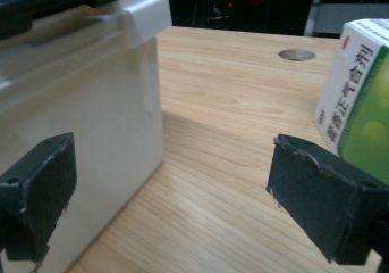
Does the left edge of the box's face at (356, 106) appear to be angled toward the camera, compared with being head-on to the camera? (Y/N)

N

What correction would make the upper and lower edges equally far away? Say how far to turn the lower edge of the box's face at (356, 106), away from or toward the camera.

turn it 3° away from the camera

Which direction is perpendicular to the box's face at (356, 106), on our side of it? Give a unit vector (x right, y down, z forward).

x=-1.00, y=-0.01, z=0.03

